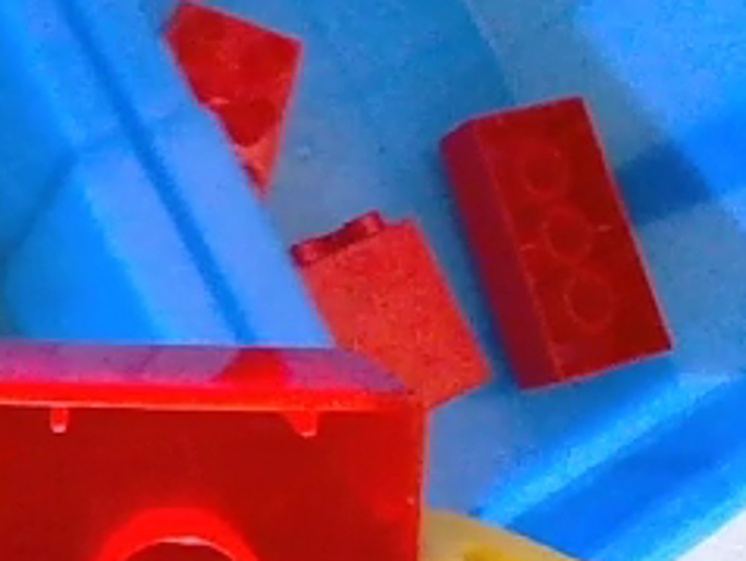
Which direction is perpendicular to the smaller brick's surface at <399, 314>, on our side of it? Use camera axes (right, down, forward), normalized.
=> x=0.40, y=-0.21, z=-0.89
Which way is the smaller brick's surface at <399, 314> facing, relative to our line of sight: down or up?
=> up
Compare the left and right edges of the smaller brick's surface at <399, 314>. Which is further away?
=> right
